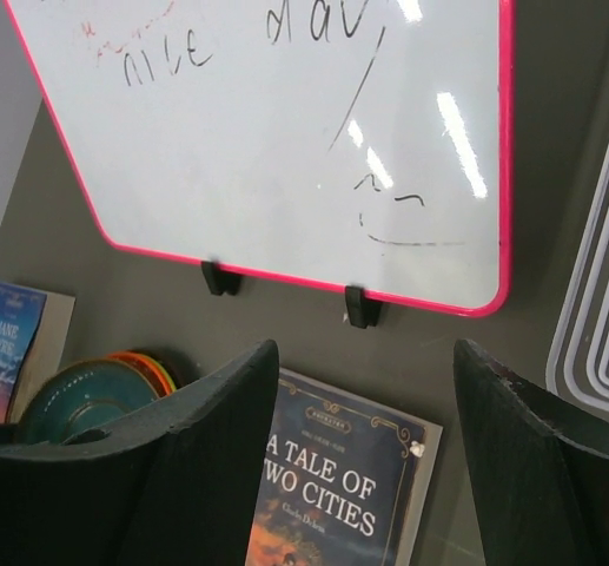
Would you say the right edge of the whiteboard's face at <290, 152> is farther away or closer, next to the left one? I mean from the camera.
Closer.
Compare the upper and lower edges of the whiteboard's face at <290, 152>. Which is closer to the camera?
The upper edge.
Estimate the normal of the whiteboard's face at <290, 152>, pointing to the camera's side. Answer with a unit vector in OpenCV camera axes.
[-0.62, 0.44, -0.65]
